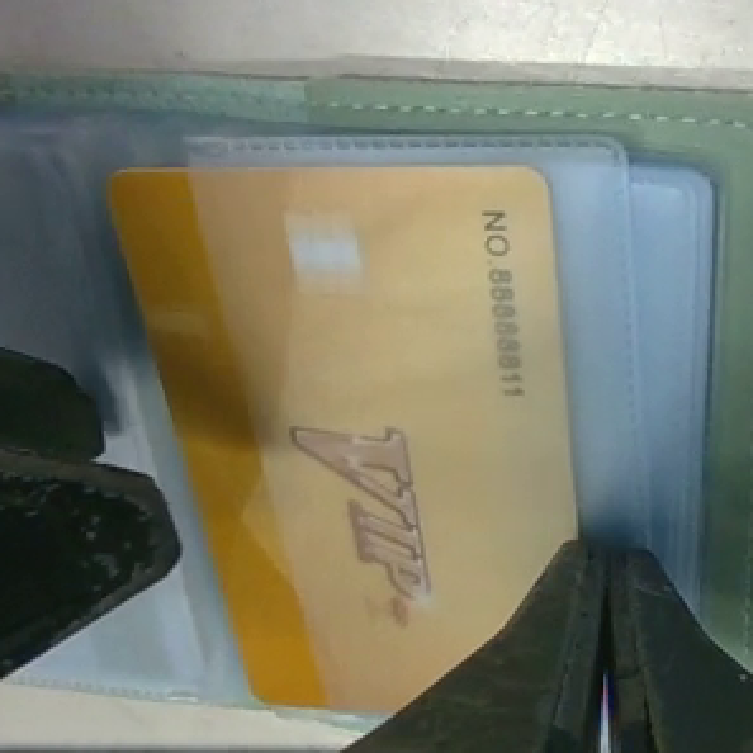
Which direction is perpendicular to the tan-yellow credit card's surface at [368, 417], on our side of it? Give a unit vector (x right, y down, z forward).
[-0.33, 0.45, -0.83]
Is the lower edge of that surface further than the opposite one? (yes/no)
yes
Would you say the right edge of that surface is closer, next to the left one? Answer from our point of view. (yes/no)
yes
